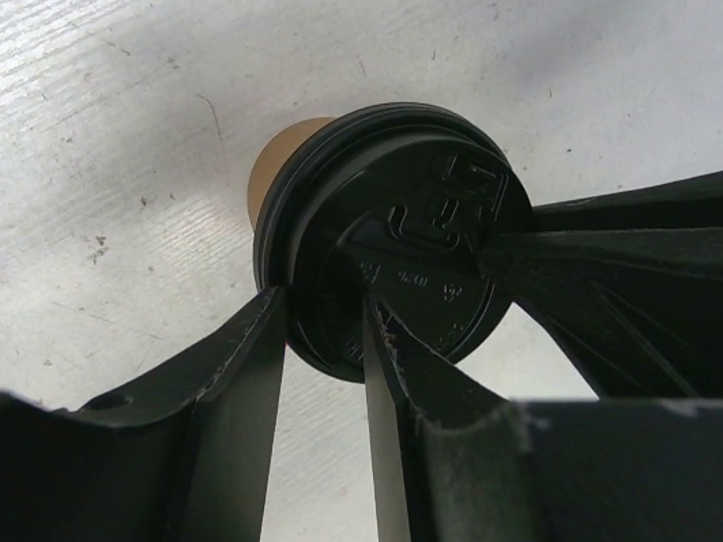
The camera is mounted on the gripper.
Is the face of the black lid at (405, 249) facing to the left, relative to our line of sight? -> No
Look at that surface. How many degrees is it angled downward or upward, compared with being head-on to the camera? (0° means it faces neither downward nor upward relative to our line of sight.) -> Downward by 22°
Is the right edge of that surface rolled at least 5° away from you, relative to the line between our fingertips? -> Yes
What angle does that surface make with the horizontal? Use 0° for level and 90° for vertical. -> 4°
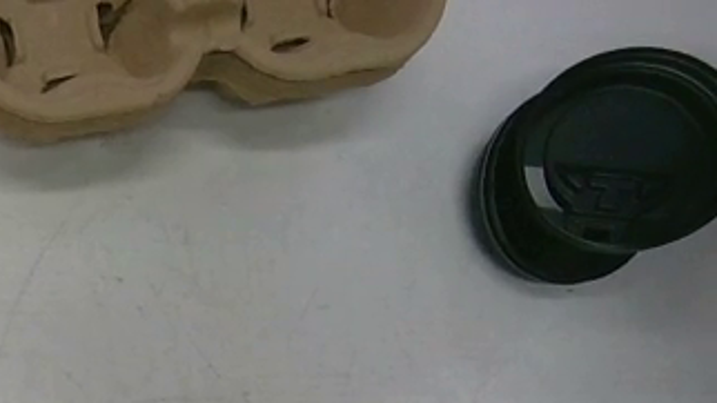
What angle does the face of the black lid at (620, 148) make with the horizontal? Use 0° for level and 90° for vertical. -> 27°
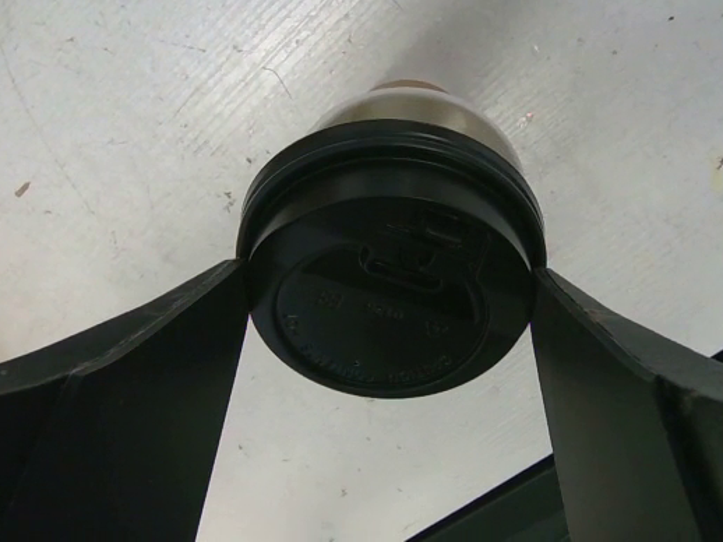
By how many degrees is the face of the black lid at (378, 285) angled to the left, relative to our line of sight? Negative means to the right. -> 5
